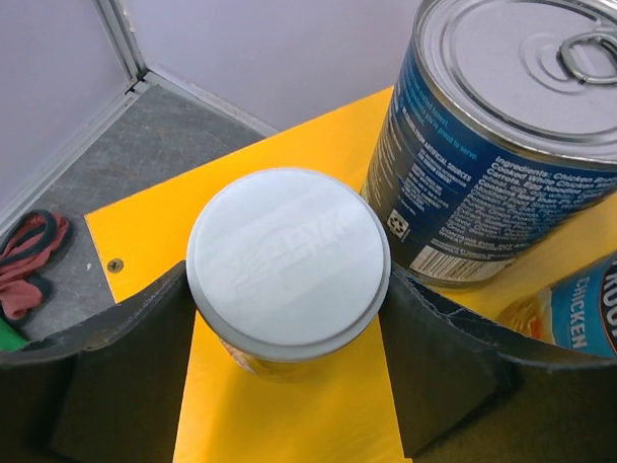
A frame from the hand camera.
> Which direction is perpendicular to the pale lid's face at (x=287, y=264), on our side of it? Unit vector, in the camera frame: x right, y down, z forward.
[0.07, -0.34, -0.94]
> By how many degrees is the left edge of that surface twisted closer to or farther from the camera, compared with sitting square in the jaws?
2 degrees closer to the camera
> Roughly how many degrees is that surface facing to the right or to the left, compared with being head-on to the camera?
1 degree to the right
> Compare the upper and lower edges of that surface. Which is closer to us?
the lower edge
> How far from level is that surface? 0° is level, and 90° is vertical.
6 degrees
